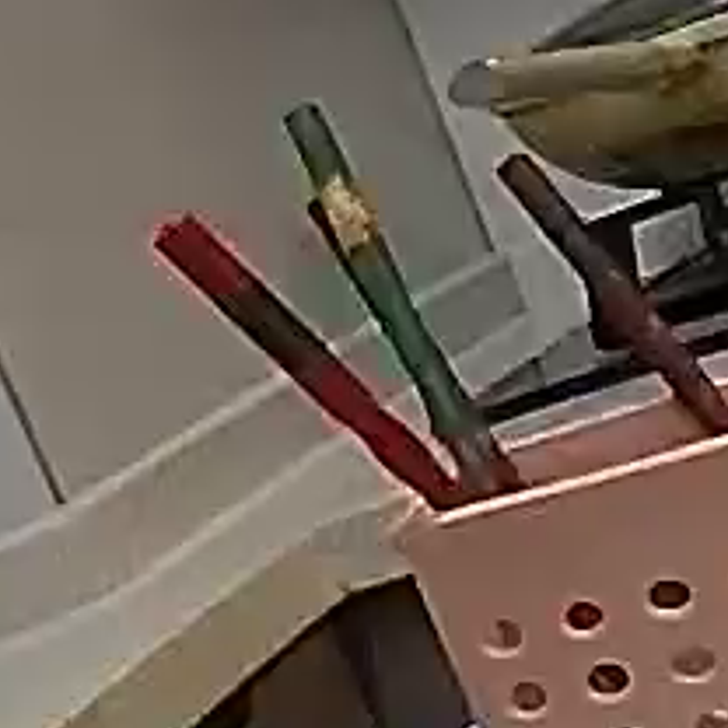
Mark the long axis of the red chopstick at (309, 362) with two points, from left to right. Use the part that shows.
(163, 221) and (456, 506)
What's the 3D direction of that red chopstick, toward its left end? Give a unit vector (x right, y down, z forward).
(-0.68, -0.69, -0.25)
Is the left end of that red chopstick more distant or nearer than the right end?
nearer
